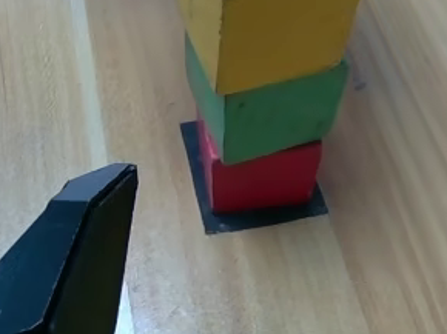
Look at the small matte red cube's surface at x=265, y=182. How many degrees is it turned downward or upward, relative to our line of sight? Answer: 59° downward
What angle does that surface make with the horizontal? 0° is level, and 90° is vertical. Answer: 88°
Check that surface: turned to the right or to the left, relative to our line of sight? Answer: to the right
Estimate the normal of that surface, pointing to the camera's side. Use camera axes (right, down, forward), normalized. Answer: x=0.15, y=0.83, z=-0.54
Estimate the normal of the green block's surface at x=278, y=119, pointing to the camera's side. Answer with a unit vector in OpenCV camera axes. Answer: x=0.32, y=0.80, z=-0.50
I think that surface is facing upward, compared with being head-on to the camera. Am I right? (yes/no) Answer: no
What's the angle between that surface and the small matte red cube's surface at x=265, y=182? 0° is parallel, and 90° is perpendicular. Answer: 10°
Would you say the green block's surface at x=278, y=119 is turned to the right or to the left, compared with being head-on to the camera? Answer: to the right
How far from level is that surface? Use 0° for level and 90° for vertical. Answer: 89°
